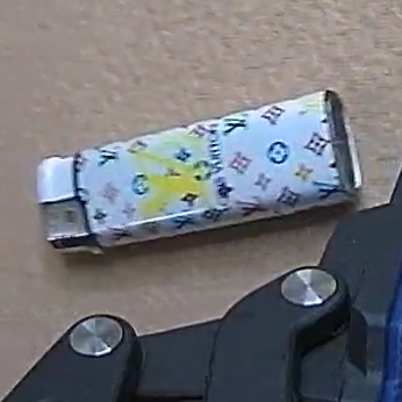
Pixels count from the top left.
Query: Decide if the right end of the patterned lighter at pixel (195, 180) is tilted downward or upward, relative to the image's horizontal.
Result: upward
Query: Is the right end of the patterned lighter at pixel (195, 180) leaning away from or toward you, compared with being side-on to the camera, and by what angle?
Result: 33 degrees toward me
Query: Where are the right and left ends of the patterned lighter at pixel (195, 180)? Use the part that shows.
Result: (352, 141) and (39, 213)
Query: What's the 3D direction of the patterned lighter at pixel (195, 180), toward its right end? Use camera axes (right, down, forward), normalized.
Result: [0.83, -0.20, -0.52]
